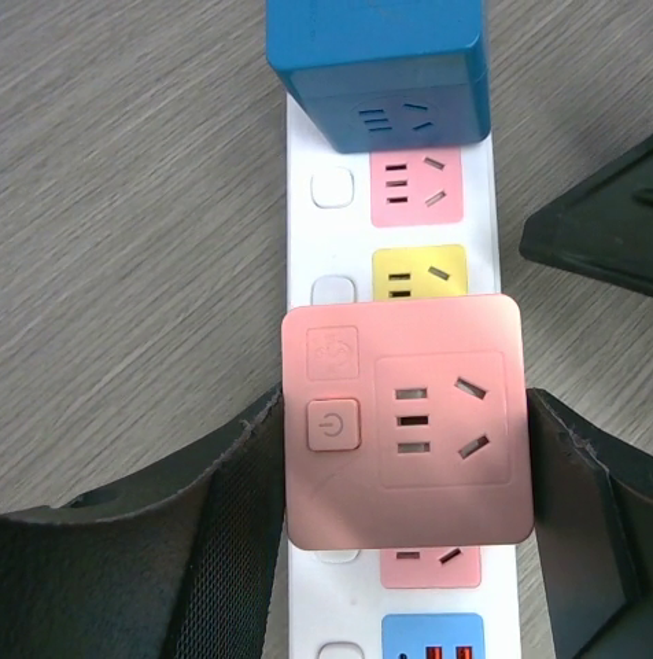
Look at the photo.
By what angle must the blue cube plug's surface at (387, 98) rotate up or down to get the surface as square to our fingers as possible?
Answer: Turn it 33° up.
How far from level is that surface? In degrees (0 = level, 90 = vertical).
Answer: 90°.
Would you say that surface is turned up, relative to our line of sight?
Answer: No.
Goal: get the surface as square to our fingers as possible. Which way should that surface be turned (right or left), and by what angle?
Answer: Turn it 4° left.
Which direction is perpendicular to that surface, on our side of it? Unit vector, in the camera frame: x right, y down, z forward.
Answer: x=0.04, y=0.99, z=-0.14
